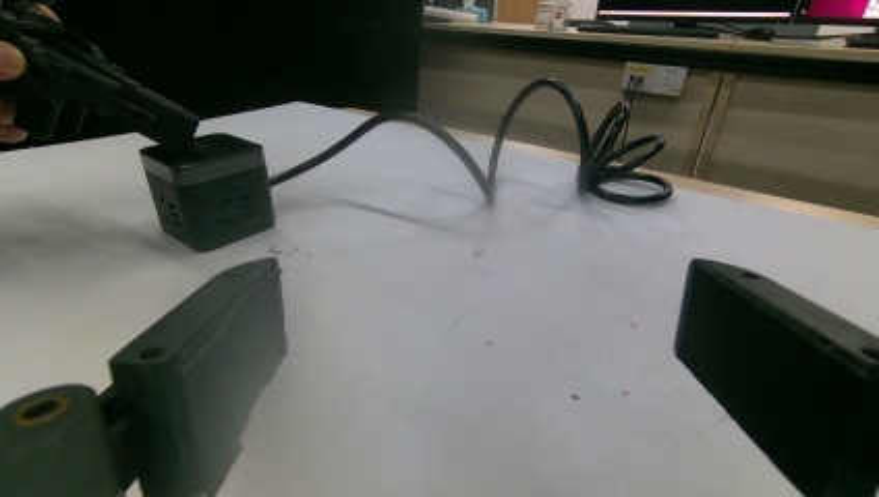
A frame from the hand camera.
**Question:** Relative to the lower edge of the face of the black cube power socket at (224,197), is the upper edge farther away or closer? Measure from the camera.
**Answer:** Closer

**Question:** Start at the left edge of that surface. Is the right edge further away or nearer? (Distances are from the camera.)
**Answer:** Further away

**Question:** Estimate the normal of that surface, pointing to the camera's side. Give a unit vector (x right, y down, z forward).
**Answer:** x=0.73, y=0.31, z=-0.61

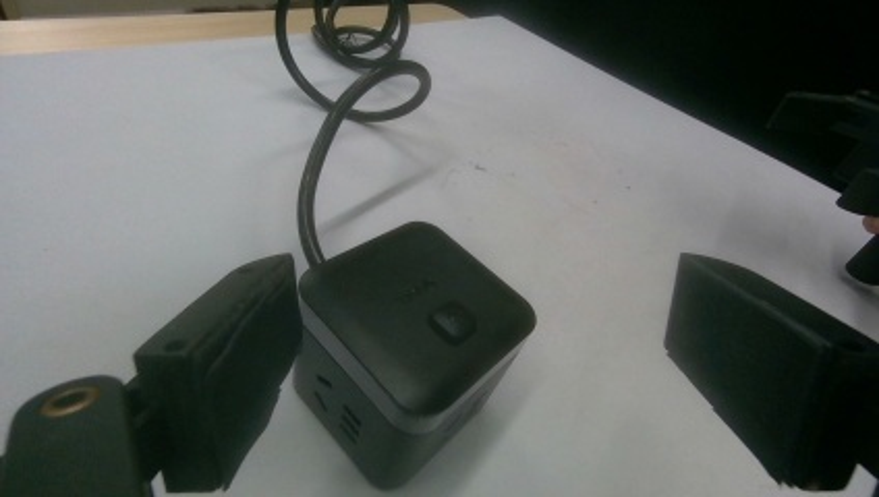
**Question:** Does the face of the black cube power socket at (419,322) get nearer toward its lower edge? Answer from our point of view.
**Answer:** Yes

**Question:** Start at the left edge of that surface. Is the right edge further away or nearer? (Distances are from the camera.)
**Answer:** Further away

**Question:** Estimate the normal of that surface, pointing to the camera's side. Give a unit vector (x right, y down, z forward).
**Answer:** x=0.25, y=-0.70, z=-0.67

